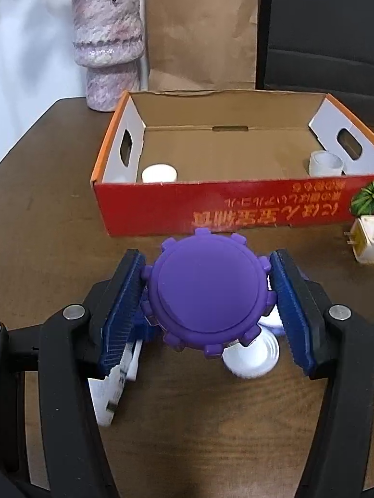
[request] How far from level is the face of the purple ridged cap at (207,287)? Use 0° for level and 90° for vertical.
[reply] 20°
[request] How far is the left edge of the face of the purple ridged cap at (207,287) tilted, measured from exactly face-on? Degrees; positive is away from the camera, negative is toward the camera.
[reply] 1
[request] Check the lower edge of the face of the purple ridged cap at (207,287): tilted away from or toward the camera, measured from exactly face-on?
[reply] toward
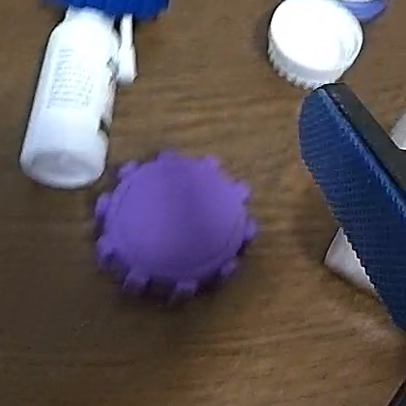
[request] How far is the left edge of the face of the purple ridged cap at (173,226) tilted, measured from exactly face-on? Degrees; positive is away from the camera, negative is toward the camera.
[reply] -8
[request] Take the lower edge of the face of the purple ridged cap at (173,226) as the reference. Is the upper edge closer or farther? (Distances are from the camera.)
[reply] farther
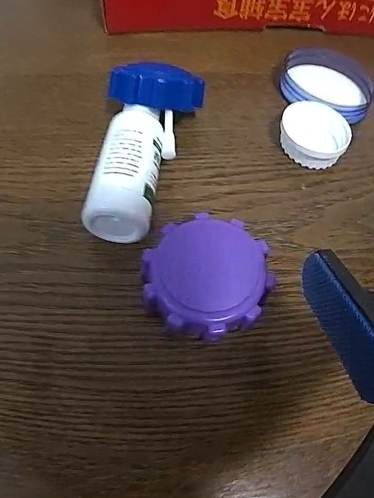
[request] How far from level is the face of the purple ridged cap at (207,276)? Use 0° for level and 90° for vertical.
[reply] 1°
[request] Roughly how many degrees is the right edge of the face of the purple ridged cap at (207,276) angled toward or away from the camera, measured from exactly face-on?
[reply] away by 7°
